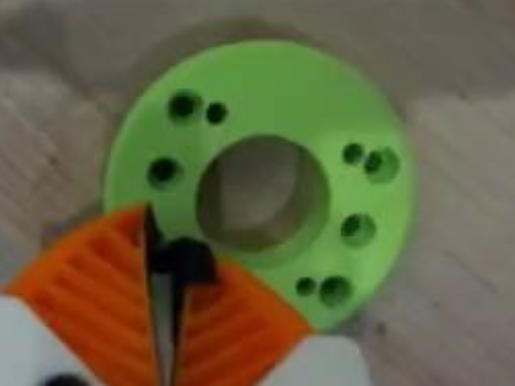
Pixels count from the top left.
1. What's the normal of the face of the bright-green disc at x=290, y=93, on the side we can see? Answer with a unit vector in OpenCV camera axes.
[0.19, 0.18, -0.97]
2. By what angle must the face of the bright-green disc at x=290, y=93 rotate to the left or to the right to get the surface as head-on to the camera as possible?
turn it left by 13°
